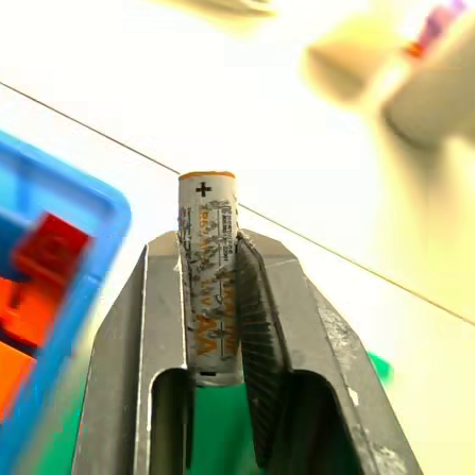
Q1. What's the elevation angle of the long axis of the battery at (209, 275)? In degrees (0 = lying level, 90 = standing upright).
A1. 14°

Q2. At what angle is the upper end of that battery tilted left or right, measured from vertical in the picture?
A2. 2° left

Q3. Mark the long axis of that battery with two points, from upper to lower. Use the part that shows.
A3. (206, 171) and (212, 385)

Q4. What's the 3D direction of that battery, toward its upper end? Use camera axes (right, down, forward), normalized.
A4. [-0.04, -0.98, 0.21]

